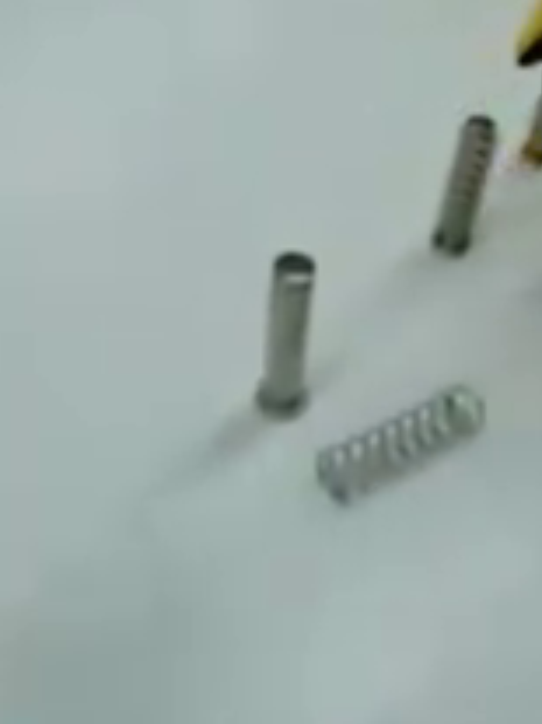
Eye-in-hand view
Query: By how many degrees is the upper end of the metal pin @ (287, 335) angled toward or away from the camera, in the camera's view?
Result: Toward the camera by 51 degrees.
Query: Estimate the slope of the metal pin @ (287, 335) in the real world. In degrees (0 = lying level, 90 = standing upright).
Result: 88 degrees.
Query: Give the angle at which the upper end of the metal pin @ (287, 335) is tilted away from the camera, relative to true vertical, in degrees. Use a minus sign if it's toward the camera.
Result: -1
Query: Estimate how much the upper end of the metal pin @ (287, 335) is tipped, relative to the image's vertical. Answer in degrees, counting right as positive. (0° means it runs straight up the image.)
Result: 5
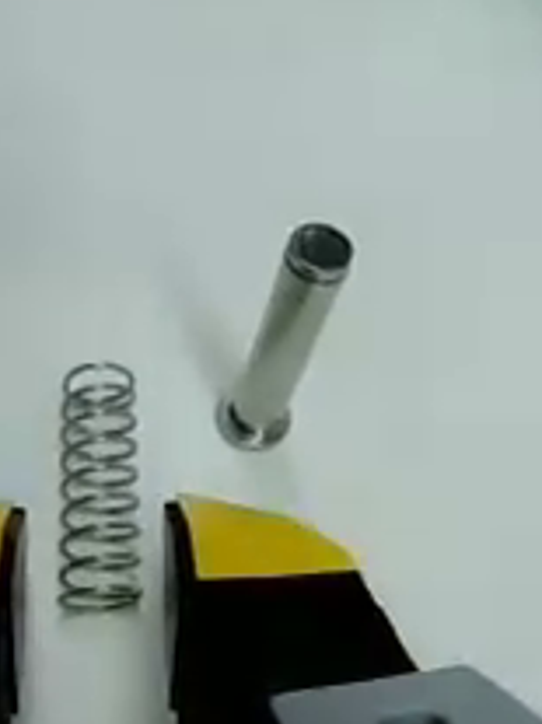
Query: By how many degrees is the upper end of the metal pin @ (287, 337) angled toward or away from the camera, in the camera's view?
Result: Toward the camera by 54 degrees.
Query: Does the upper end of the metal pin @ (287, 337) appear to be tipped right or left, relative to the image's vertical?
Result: Right.
